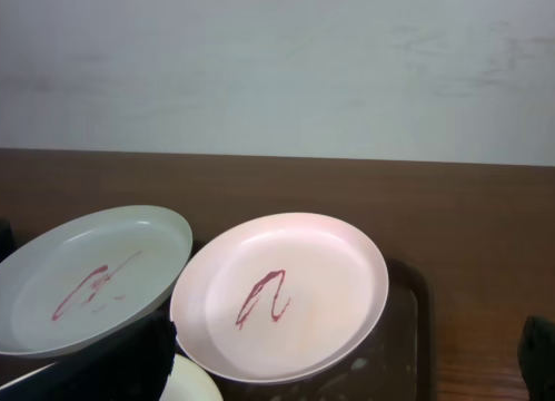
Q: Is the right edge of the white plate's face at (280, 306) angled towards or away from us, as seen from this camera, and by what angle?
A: 9 deg towards us
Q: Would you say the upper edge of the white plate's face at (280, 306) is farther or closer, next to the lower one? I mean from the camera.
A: farther
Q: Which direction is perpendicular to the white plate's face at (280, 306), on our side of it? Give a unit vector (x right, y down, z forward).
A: x=-0.11, y=-0.79, z=-0.60
